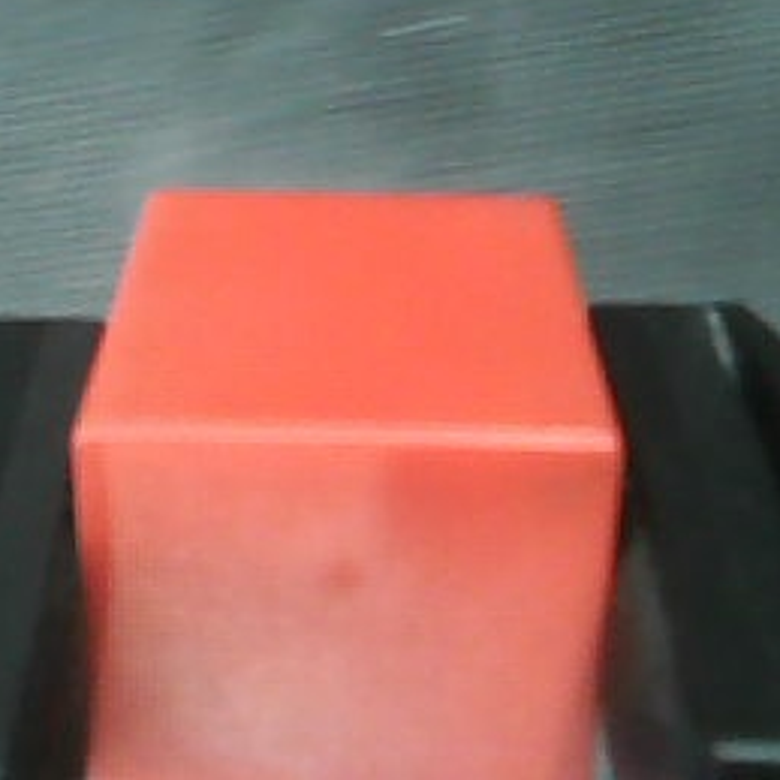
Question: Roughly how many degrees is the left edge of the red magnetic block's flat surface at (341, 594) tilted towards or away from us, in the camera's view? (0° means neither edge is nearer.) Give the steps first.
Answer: Normal (right, down, forward): (0.05, 0.56, -0.83)
Result: Towards by 1 degree.

